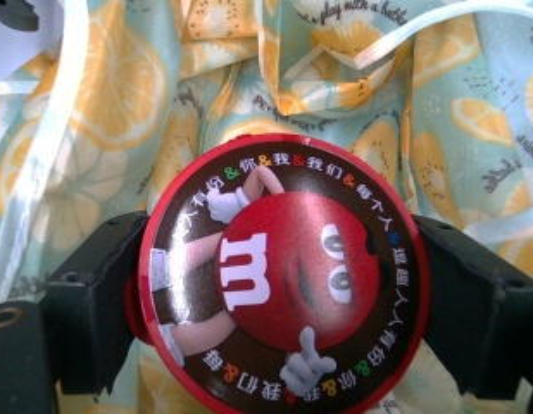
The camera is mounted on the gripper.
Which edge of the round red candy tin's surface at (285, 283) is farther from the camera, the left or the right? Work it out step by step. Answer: Normal (right, down, forward): (0.15, -0.16, -0.97)
Result: The right edge
